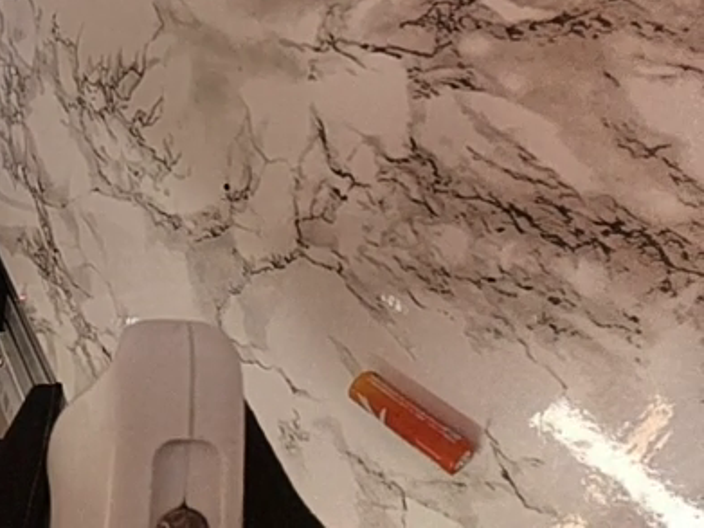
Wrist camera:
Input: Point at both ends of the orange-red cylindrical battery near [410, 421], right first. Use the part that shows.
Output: [465, 462] and [355, 379]
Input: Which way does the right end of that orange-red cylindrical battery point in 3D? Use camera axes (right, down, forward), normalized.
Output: x=0.70, y=0.42, z=-0.57
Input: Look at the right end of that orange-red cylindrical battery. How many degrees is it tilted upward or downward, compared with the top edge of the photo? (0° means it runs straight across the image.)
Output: 37 degrees down.
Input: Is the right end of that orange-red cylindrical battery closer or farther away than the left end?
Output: Closer.
